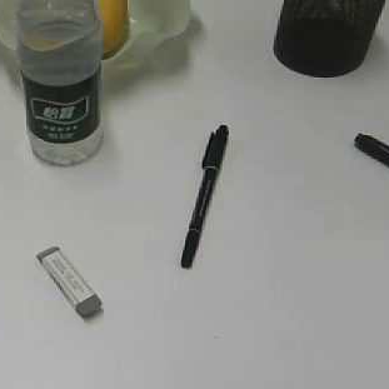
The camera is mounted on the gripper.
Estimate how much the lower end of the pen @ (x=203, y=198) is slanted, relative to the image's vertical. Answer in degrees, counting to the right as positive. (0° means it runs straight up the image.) -14
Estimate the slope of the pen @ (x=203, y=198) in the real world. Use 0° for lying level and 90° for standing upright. 1 degree
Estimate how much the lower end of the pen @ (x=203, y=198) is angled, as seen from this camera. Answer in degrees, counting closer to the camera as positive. 44
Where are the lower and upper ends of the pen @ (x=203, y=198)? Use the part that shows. (x=185, y=268) and (x=222, y=125)
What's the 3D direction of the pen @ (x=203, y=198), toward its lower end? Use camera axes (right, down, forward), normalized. x=-0.18, y=0.71, z=-0.68
